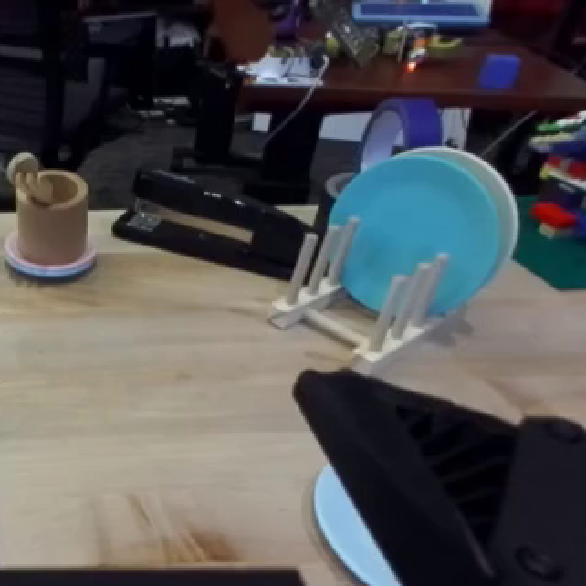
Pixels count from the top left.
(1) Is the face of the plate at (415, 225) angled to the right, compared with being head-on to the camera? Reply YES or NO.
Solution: NO
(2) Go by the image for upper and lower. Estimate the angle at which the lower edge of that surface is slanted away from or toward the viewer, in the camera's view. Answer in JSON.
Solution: {"direction": "away", "degrees": 7}
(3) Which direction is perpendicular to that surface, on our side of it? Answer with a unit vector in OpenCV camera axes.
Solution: [-0.55, 0.17, -0.82]
